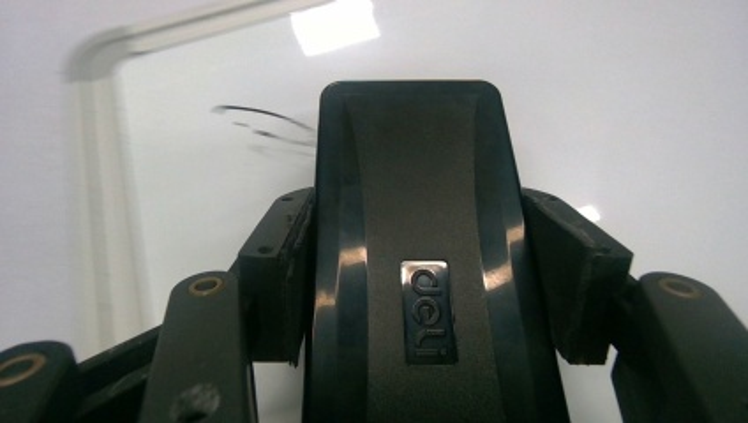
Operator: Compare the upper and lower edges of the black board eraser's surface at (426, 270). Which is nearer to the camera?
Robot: lower
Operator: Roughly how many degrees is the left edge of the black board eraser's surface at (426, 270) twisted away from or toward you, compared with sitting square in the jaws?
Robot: 0 deg
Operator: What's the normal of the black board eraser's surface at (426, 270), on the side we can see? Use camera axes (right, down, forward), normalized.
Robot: [0.00, -0.43, -0.90]
